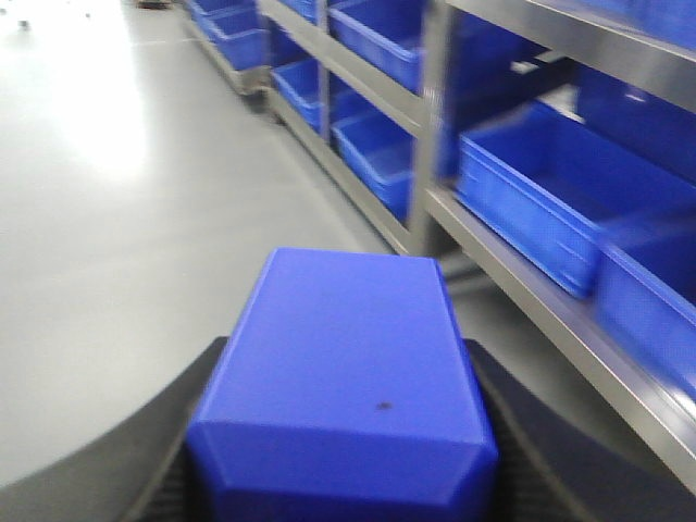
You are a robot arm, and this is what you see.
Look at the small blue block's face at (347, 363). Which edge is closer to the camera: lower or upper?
lower
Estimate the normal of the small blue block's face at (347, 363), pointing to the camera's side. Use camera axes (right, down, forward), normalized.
x=0.02, y=-0.92, z=-0.40
